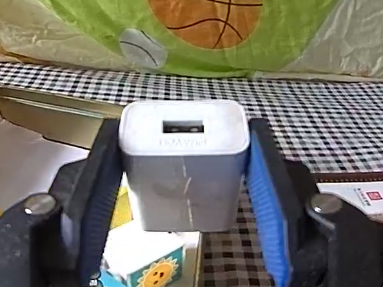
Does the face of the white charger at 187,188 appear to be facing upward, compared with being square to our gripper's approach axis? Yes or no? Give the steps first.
Normal (right, down, forward): (0.03, 0.77, -0.63)
Fingers: (-0.03, -0.53, 0.85)
Result: No.
